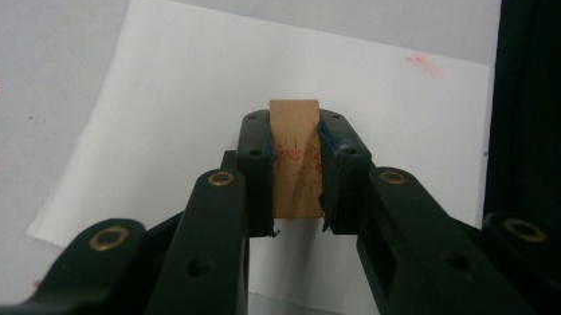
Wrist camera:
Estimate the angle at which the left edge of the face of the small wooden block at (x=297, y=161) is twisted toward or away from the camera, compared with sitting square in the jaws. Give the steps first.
Normal (right, down, forward): (0.00, -0.10, -0.99)
Line between the fingertips: (1.00, 0.00, 0.01)
Result: away from the camera by 1°

